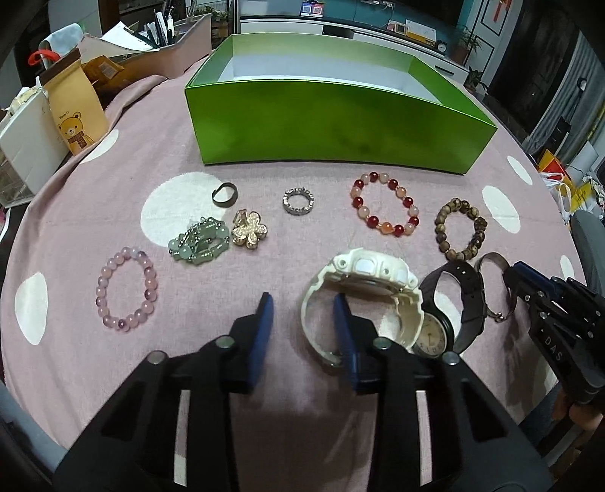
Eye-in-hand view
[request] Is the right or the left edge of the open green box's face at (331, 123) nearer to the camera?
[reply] The left edge.
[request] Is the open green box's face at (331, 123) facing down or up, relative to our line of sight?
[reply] Down.
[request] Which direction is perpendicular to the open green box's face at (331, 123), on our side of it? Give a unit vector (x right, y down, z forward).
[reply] x=0.10, y=0.89, z=-0.45
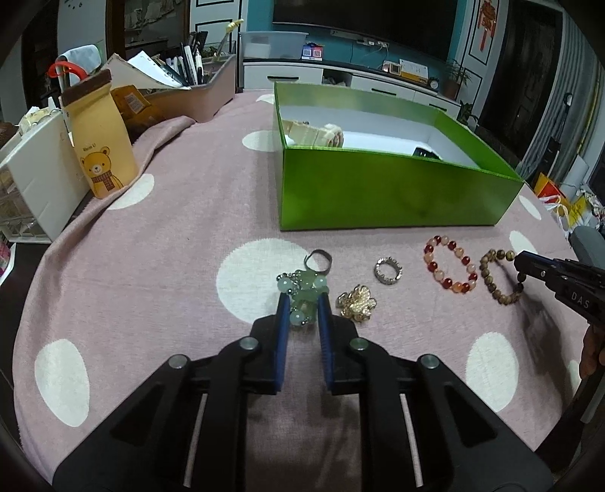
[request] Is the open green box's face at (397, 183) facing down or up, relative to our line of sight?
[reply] Down.
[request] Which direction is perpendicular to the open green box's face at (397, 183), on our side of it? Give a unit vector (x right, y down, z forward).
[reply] x=0.13, y=0.78, z=-0.61
